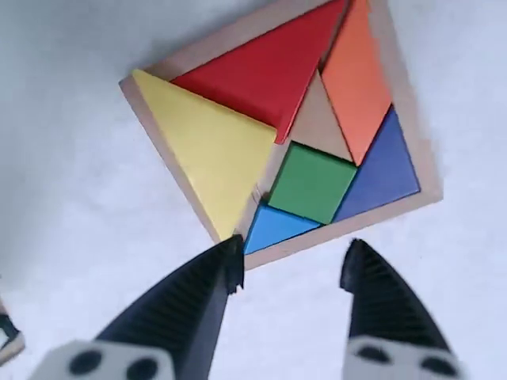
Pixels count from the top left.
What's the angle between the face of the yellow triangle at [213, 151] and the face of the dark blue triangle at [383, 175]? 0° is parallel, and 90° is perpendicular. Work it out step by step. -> Normal (right, down, forward): [-0.06, 0.47, -0.88]
Other normal: [0.00, 0.45, -0.89]
Result: 4 degrees
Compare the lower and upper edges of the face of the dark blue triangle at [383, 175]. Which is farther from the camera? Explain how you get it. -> Normal (right, down, forward): [0.00, 0.45, -0.89]
Result: the lower edge
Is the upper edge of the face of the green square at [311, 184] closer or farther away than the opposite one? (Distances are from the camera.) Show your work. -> Normal (right, down, forward): [-0.01, 0.45, -0.90]
Result: closer
